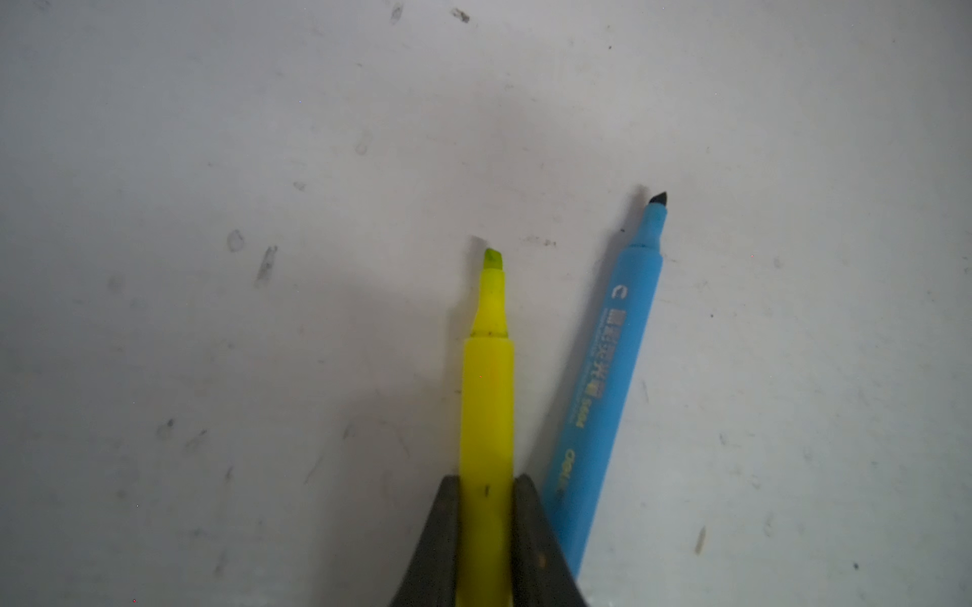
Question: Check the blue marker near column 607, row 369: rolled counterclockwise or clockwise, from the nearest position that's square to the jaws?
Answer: Clockwise.

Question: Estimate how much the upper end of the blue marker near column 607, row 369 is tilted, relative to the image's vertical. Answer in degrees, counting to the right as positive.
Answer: 17

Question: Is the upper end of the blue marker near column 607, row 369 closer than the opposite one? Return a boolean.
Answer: False

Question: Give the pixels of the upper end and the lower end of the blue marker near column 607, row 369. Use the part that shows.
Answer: column 660, row 191 and column 550, row 561

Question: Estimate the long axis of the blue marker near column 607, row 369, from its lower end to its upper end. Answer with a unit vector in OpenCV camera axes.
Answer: x=0.39, y=-0.89, z=0.24

